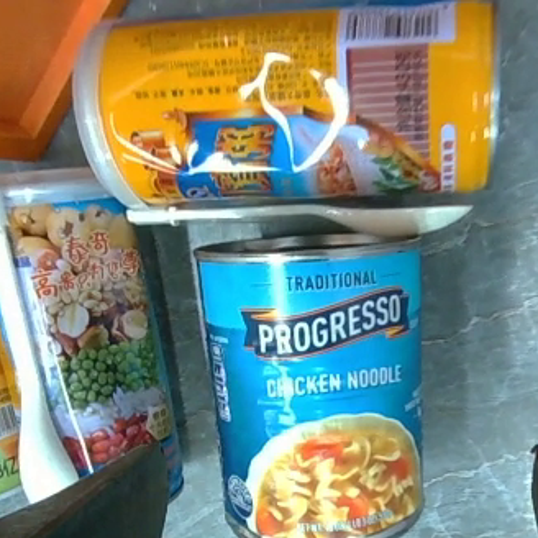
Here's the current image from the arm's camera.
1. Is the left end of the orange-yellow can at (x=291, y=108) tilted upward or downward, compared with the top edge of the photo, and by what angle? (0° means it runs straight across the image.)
2 degrees downward
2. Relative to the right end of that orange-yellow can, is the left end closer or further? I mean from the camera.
further
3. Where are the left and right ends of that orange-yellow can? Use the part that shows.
(x=77, y=116) and (x=496, y=101)
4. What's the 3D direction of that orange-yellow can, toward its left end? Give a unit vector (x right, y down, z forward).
x=-0.96, y=0.01, z=0.27
